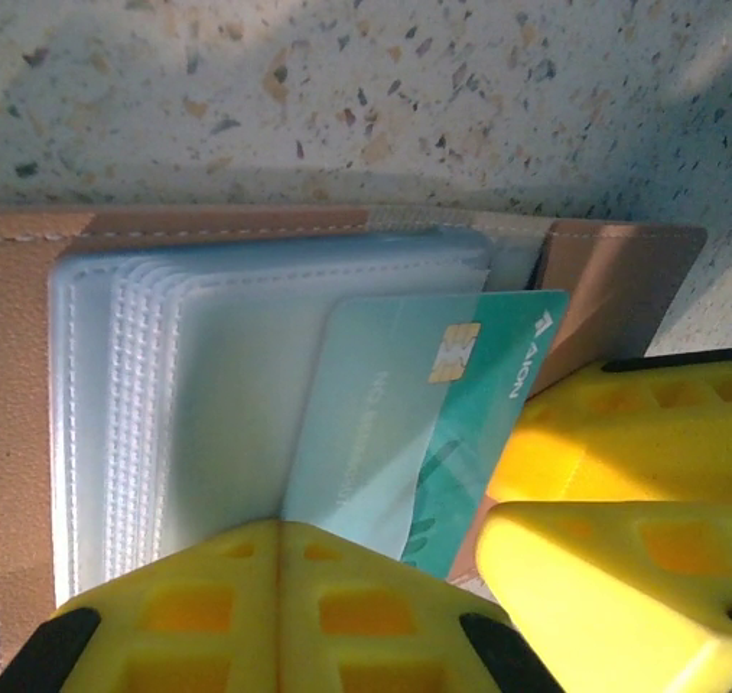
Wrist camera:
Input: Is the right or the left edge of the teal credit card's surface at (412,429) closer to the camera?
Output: The left edge.
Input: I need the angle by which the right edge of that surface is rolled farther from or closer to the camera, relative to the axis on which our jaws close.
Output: Farther from the camera by 31 degrees.
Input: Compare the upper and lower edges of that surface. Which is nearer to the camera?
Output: The upper edge.
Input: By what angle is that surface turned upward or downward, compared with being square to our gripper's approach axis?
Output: Downward by 4 degrees.
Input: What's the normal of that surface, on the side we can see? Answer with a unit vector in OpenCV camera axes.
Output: x=0.62, y=0.44, z=-0.64
